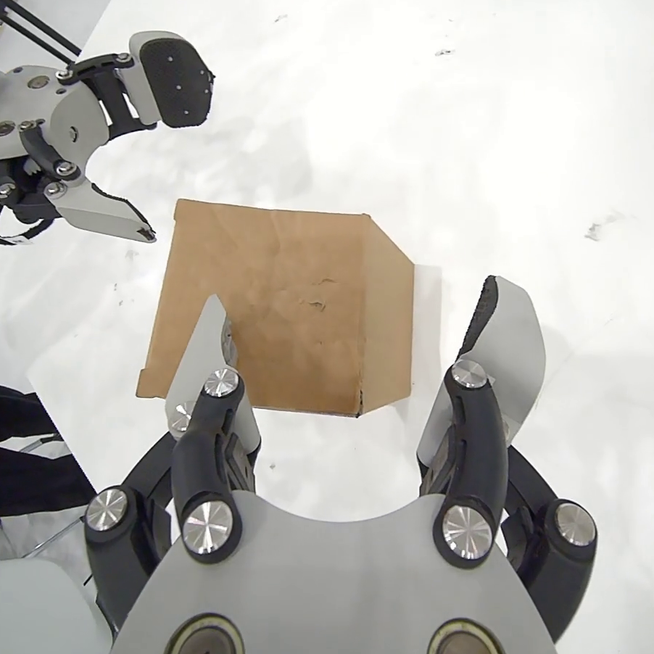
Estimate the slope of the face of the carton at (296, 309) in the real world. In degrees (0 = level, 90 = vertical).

27°.

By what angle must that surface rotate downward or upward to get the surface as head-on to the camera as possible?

Turn it 6° downward.

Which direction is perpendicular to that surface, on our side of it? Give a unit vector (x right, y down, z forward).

x=-0.03, y=-0.05, z=-1.00

